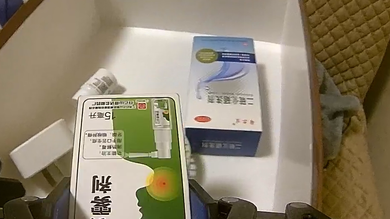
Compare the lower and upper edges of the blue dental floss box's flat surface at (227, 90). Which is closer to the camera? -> lower
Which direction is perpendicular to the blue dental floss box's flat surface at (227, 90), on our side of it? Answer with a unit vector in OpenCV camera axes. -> (-0.01, -0.61, -0.79)
